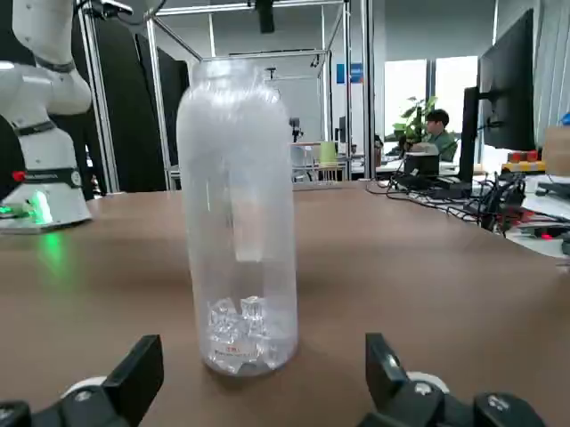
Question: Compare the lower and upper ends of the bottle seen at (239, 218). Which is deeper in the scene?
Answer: the lower end

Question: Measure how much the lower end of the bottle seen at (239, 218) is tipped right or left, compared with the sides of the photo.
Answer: right by 1°

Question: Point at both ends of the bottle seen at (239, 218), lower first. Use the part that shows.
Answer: (243, 376) and (235, 60)

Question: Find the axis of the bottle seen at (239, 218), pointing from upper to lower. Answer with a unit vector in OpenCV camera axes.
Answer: (0.00, 0.98, 0.20)

